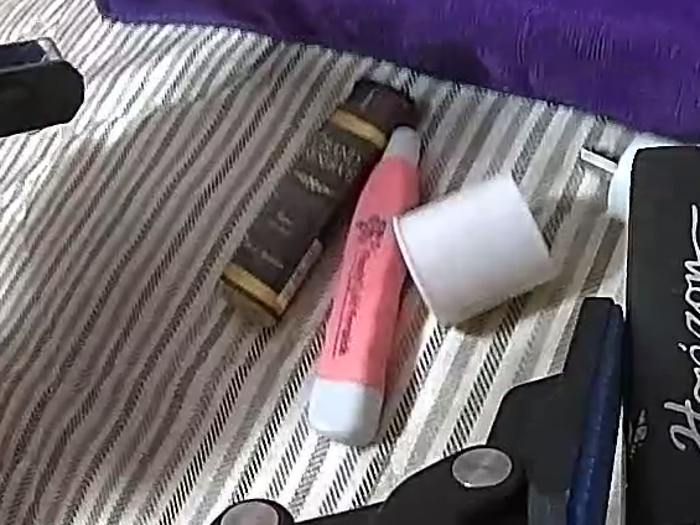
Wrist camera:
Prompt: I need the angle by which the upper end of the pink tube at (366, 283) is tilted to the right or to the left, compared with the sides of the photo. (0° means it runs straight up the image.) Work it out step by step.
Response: Ends: upper (402, 126); lower (340, 441)
Result: right by 11°

